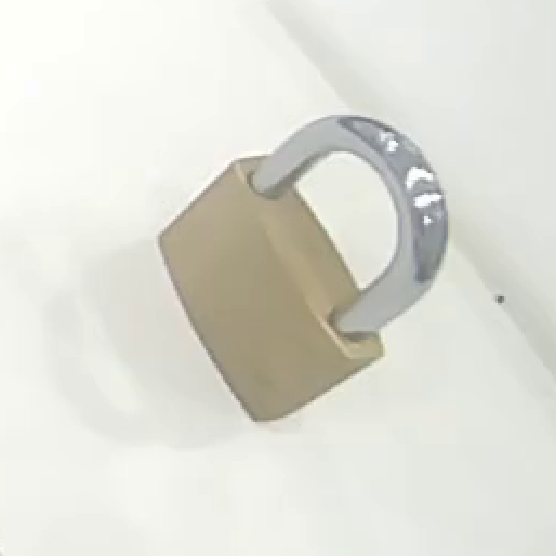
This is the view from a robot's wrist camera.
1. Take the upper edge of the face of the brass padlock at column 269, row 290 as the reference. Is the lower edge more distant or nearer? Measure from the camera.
more distant
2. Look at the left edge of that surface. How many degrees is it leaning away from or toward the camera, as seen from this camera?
away by 46°
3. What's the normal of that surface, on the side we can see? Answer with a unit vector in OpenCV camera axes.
[-0.70, 0.18, -0.69]
